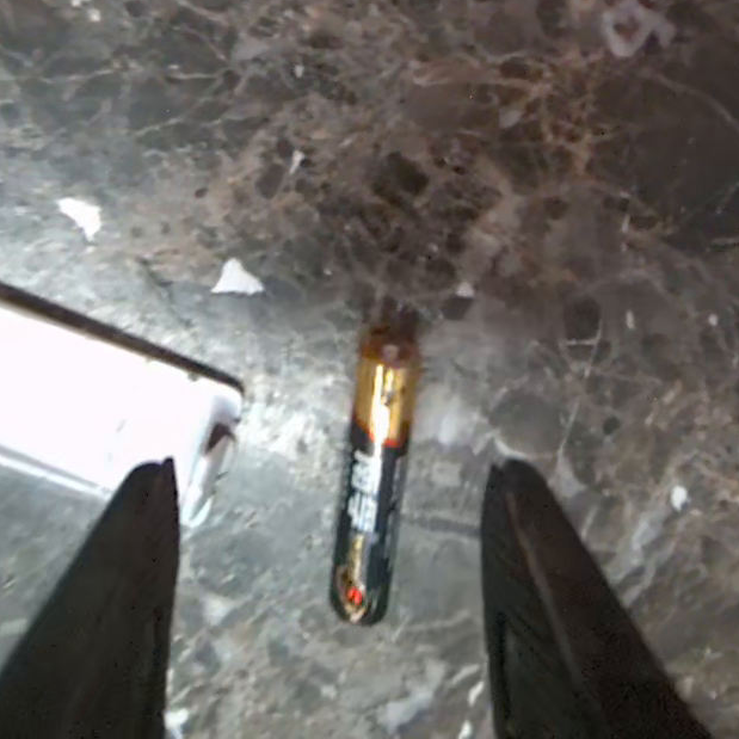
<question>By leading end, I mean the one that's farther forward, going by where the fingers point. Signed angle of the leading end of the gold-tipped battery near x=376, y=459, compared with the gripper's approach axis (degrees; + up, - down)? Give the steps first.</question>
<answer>Ends: upper x=394, y=314; lower x=356, y=624
Axis, lower to upper (right, down, forward): (0.13, -0.89, -0.44)
Fingers: (-0.05, -0.73, 0.68)
Result: 70</answer>
